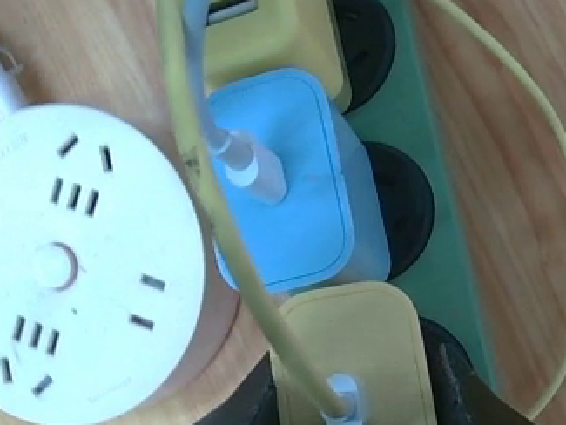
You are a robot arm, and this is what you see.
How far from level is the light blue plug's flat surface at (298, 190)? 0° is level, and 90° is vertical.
9 deg
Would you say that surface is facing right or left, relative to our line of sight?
left
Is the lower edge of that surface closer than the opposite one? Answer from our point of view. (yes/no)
yes
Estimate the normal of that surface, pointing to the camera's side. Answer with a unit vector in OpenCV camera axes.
(-0.20, -0.17, -0.97)
